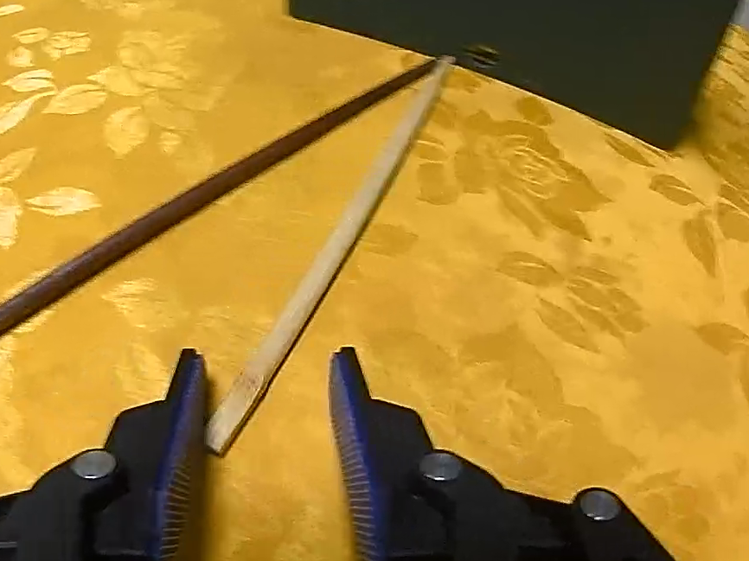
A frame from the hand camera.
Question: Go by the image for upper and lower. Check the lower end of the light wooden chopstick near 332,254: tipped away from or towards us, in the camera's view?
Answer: towards us

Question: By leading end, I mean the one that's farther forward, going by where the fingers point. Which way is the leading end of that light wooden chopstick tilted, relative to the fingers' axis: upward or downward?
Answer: upward

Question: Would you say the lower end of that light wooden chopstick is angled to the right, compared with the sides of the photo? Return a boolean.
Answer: false

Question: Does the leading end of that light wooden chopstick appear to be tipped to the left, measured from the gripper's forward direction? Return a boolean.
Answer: false

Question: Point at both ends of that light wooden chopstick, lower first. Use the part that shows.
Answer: 208,449 and 449,56

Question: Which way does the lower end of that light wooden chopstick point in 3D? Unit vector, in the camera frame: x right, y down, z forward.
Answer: x=-0.38, y=0.71, z=-0.59

